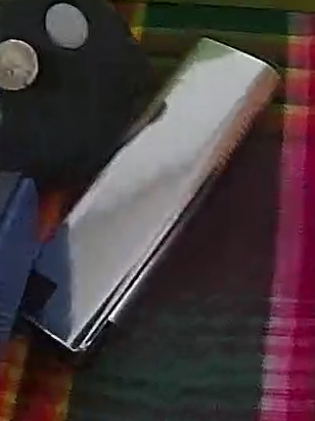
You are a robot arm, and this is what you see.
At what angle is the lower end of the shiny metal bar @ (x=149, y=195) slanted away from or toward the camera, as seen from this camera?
Toward the camera by 15°.

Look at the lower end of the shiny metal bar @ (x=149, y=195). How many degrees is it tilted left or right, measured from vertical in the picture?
Left by 33°.

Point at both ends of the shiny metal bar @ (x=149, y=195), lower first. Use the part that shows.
(x=53, y=340) and (x=242, y=47)

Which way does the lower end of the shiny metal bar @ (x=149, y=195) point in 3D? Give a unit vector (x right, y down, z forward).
x=-0.52, y=0.82, z=-0.23

